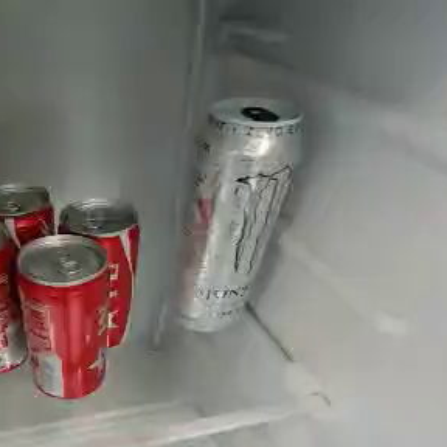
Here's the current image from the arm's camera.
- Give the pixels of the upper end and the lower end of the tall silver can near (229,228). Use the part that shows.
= (265,98) and (201,331)
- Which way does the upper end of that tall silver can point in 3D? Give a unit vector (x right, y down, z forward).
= [0.18, -0.90, -0.39]
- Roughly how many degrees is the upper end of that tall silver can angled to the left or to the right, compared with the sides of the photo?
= 15° to the right
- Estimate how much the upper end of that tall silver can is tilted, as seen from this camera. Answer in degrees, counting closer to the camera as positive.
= 25
